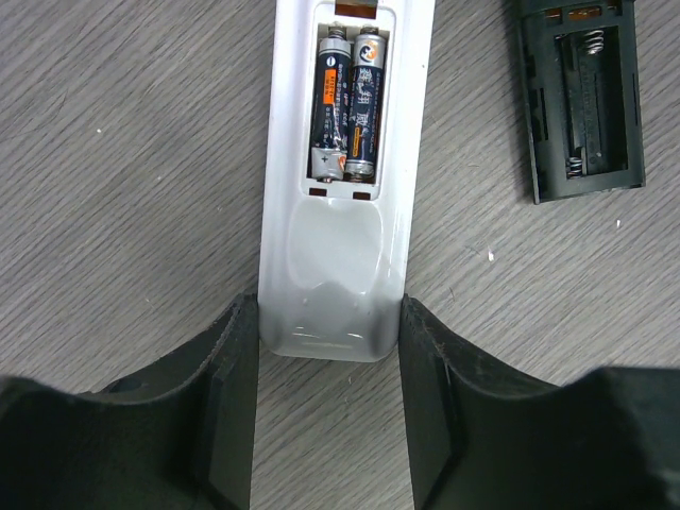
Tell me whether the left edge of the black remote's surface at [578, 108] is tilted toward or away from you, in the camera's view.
toward

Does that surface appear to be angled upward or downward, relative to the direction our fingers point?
up

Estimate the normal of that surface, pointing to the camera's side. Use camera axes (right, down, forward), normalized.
x=0.10, y=0.13, z=-0.99

